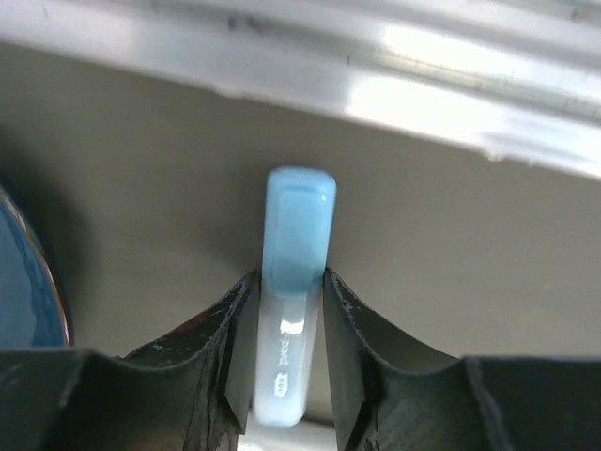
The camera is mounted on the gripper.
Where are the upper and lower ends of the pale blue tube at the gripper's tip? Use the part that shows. (302, 167) and (277, 426)
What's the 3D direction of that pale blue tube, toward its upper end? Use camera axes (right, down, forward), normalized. (0.09, -0.93, -0.35)
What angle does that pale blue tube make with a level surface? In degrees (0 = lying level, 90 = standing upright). 0°
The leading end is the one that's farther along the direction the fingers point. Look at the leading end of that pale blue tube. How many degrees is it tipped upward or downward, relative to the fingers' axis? up by 61°
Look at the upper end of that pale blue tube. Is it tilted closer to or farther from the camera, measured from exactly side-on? closer
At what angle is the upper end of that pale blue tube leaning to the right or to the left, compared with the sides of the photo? right by 6°
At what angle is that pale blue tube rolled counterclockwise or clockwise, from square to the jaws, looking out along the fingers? CW by 5°
